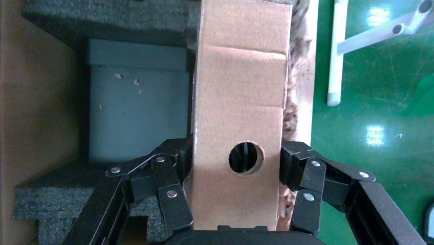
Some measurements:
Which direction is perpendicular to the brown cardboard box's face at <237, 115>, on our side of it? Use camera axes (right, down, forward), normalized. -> x=0.10, y=0.04, z=-0.99
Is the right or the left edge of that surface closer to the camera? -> Left
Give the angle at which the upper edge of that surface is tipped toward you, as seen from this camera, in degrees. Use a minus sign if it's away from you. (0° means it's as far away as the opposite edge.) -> 1
